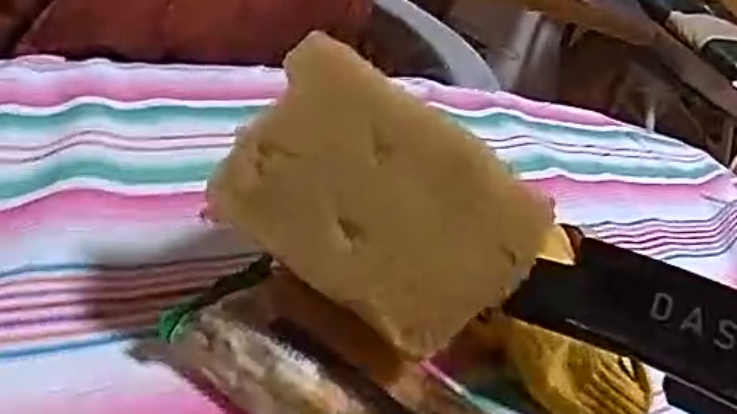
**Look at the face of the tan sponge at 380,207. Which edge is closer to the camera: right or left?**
the left edge

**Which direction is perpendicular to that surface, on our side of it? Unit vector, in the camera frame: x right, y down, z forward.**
x=0.20, y=-0.04, z=-0.98

